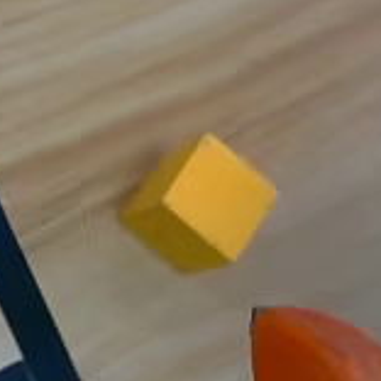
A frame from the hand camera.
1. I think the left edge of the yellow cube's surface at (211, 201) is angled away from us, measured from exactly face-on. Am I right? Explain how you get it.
Normal (right, down, forward): [0.48, -0.18, -0.86]
Result: no
